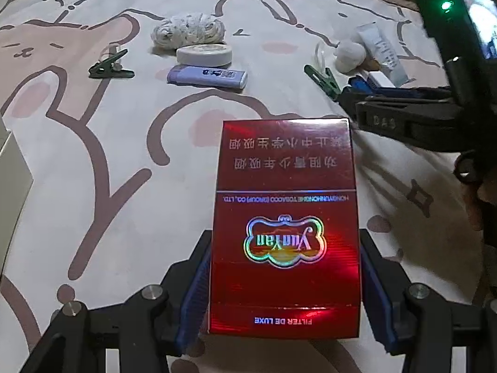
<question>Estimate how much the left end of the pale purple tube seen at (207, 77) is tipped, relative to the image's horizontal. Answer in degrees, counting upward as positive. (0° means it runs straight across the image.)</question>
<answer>5</answer>
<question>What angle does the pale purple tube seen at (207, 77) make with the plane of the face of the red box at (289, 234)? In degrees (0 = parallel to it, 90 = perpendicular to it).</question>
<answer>5°</answer>
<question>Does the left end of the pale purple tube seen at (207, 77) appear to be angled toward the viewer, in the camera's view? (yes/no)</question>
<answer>no</answer>
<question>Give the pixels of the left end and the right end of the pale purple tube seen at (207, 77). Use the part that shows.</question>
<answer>(167, 74) and (247, 81)</answer>
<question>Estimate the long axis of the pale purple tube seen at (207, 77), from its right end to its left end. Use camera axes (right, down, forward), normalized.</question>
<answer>(-0.98, -0.15, 0.11)</answer>
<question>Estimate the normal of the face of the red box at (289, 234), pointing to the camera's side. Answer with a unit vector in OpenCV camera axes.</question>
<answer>(-0.12, -0.41, -0.90)</answer>
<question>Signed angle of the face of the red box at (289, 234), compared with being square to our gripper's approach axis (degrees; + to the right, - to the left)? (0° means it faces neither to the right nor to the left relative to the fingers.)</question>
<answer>-2</answer>
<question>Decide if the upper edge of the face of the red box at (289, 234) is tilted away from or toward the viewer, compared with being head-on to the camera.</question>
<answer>away from the viewer</answer>
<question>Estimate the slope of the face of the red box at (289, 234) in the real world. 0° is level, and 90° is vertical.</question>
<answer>17°</answer>
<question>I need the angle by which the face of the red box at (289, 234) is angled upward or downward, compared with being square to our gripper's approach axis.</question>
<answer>44° upward</answer>
